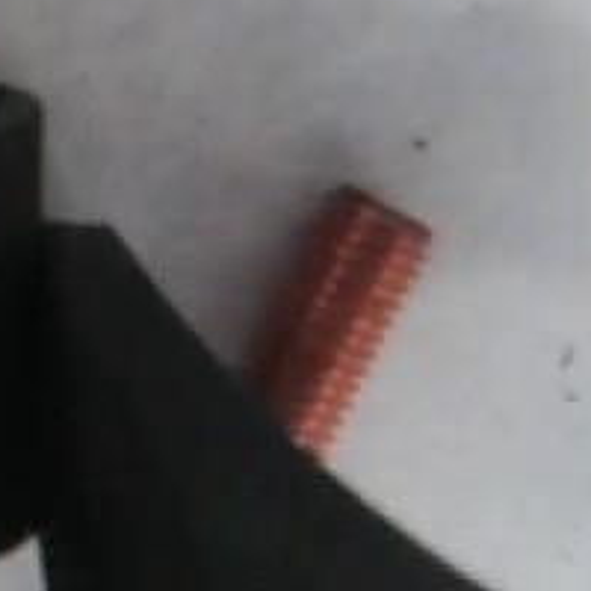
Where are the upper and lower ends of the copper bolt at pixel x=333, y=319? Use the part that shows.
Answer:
x=391, y=208 and x=275, y=432
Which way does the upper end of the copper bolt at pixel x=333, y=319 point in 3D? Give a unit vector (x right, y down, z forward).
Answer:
[0.47, -0.88, -0.09]
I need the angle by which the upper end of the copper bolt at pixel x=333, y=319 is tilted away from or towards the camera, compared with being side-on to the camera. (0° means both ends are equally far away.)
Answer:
5 deg towards the camera
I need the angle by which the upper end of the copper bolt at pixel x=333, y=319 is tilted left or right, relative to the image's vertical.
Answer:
27 deg right
